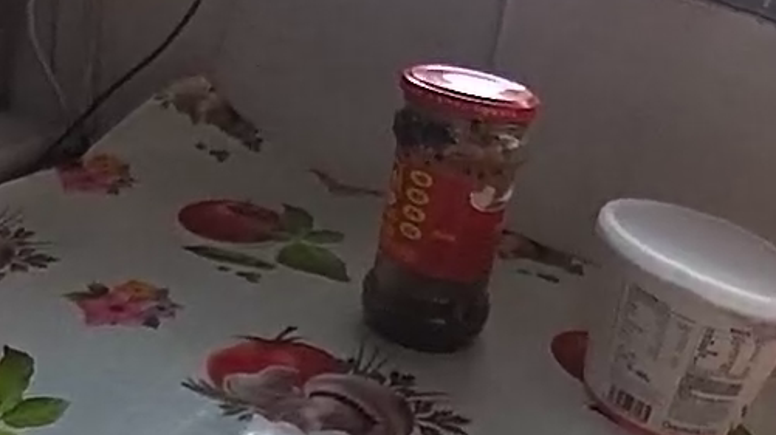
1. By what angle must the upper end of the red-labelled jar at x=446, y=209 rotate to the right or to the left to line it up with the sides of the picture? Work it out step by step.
Ends: upper x=467, y=68; lower x=424, y=350
Result: Turn it left by 9 deg.
